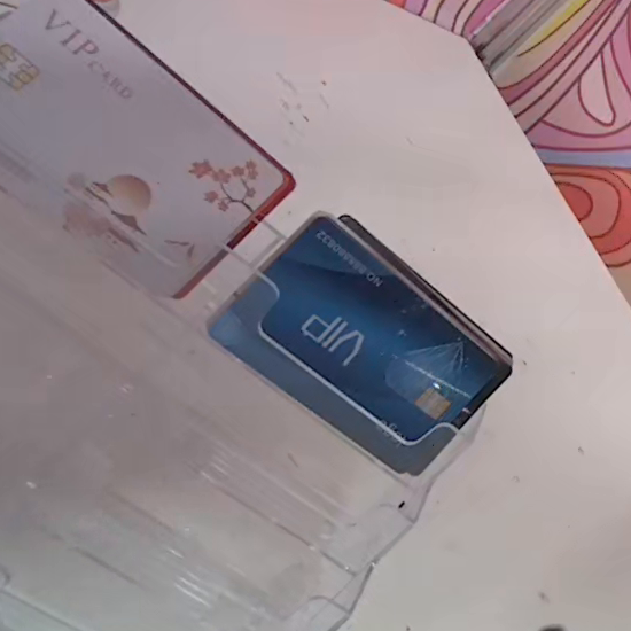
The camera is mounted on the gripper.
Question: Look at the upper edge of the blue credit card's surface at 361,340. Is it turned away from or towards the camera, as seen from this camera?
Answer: towards the camera

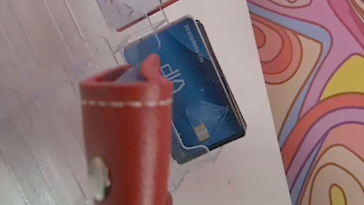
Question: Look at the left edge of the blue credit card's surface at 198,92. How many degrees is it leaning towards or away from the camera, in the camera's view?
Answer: 6° towards the camera

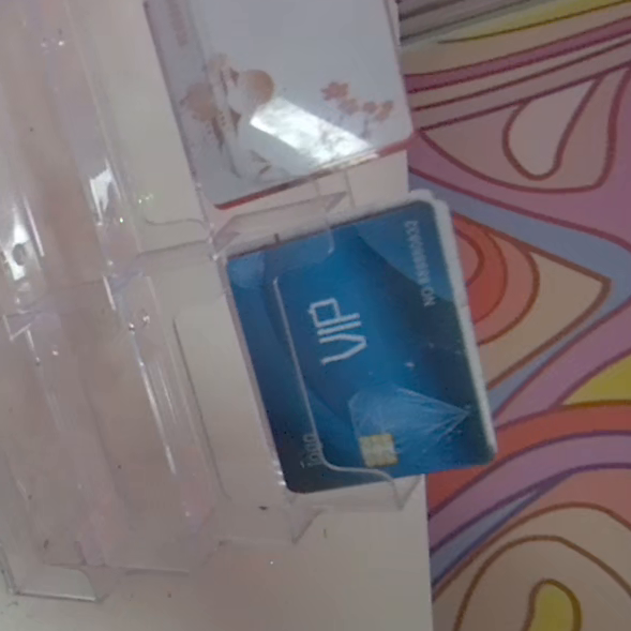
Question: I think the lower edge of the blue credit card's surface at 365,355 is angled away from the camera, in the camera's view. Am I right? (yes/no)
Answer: yes

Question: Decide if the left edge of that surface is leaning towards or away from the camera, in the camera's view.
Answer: towards the camera

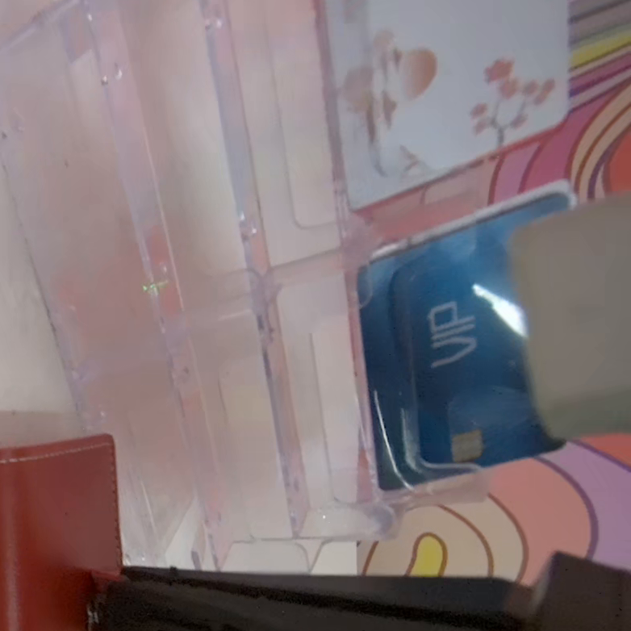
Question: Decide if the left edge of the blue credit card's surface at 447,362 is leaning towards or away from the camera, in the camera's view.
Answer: towards the camera

